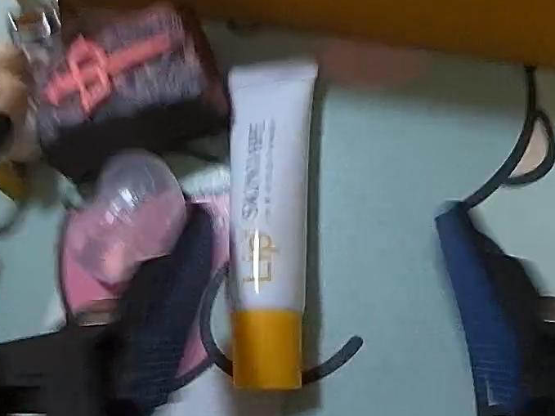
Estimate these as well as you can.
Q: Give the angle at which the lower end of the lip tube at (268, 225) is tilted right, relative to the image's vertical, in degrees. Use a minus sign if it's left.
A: -2
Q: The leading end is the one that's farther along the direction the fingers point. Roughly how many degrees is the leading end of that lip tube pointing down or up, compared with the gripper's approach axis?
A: Up by 40°
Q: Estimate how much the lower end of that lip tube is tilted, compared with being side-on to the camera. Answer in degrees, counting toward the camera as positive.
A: 21
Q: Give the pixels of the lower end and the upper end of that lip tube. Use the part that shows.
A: (265, 390) and (275, 58)
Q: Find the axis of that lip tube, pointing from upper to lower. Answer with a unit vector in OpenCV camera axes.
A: [-0.03, 0.93, -0.36]
